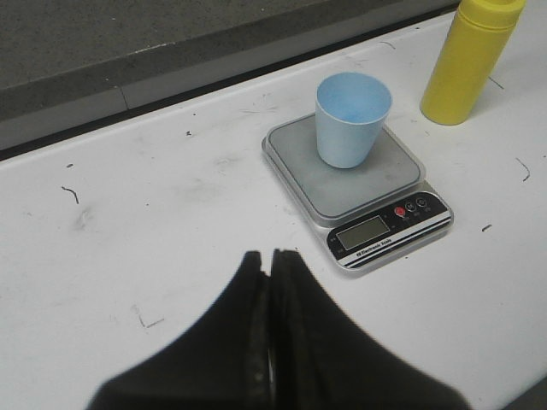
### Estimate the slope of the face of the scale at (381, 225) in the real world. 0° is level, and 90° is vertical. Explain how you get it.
Normal (right, down, forward): [0.08, -0.49, -0.87]
Up: [0.01, -0.56, -0.83]
Result: 6 degrees

